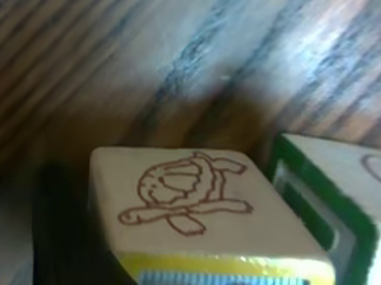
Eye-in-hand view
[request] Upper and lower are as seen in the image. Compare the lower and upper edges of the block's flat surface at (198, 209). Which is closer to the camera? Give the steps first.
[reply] Normal (right, down, forward): (0.17, -0.85, -0.51)
Result: Lower
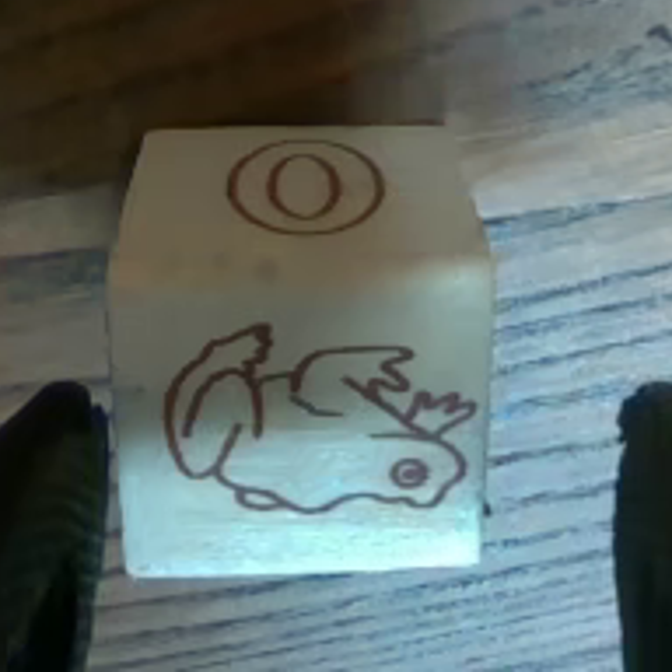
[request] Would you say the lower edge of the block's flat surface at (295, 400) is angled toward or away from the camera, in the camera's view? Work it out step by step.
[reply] Normal (right, down, forward): (0.03, 0.48, -0.88)
Result: Away
